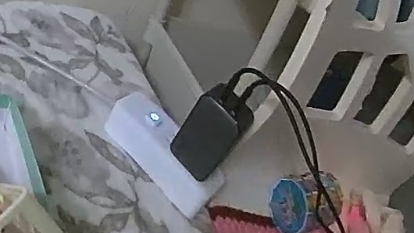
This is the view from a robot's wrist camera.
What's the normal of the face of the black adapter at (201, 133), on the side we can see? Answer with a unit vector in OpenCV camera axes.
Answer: [-0.40, 0.30, -0.87]
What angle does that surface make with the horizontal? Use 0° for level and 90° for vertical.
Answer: 90 deg.
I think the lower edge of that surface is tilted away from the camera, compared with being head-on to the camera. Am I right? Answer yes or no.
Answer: Yes.
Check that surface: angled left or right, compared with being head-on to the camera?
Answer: Left.
